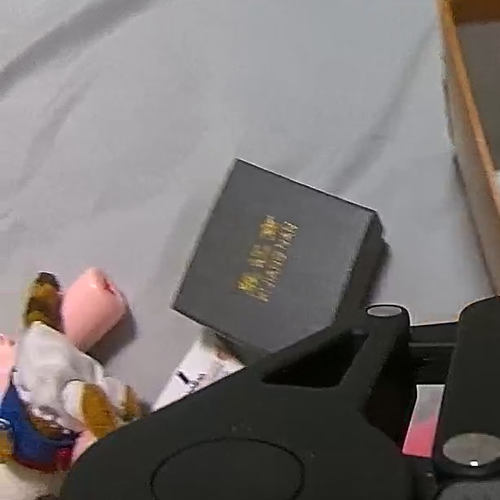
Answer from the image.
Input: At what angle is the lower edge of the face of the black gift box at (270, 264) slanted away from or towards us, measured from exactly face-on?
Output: 18° towards
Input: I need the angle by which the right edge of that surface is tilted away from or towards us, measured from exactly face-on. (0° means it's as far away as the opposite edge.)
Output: 21° towards
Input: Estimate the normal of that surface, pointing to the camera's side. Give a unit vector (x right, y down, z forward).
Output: x=-0.37, y=-0.31, z=-0.88
